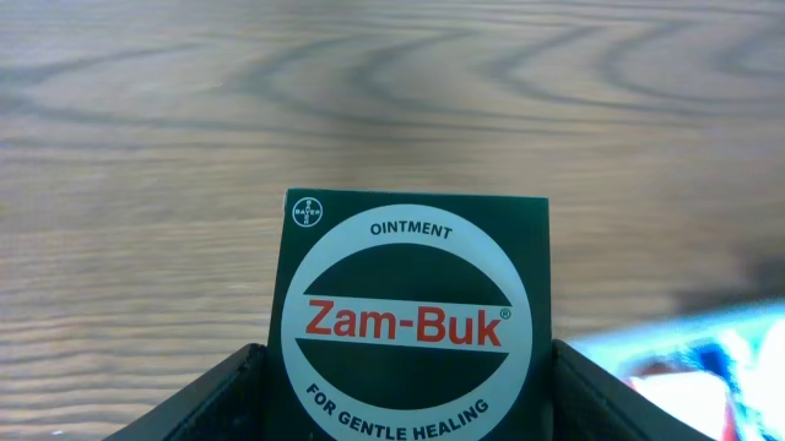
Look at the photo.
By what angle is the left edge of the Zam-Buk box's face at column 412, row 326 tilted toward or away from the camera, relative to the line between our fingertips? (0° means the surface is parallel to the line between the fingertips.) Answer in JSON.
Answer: {"direction": "away", "degrees": 3}
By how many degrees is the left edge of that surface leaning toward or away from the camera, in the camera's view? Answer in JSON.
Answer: {"direction": "away", "degrees": 1}
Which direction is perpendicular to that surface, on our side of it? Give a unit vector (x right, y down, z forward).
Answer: x=-0.07, y=-0.24, z=-0.97
